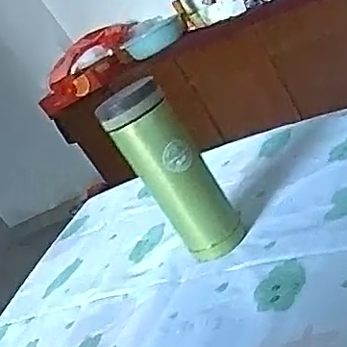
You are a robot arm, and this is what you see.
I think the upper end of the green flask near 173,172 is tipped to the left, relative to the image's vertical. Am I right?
Yes.
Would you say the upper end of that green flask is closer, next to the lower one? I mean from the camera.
Yes.
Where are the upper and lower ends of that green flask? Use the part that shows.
123,89 and 223,255
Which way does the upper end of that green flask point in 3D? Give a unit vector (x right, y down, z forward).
x=-0.49, y=-0.82, z=-0.30
